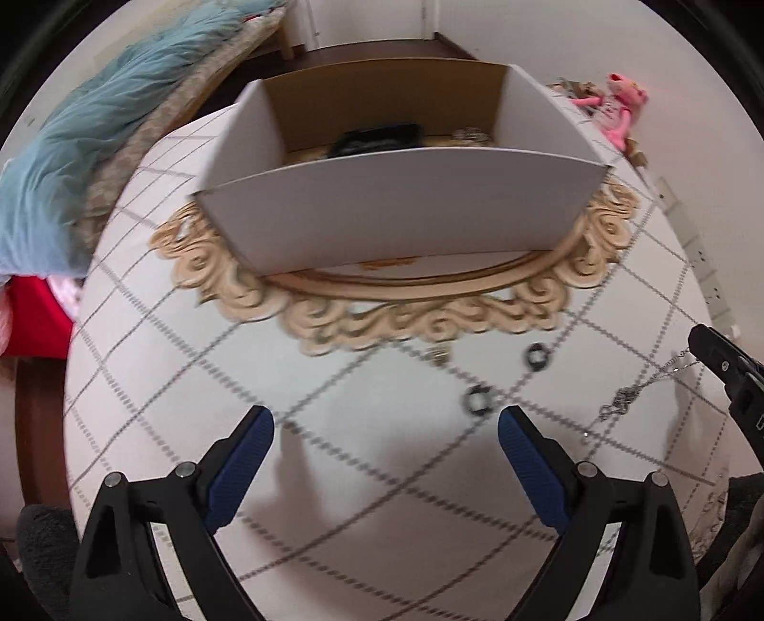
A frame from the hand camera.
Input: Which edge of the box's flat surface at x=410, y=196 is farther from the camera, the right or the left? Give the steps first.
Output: Normal (right, down, forward): (0.10, 0.92, -0.37)
Result: the right edge
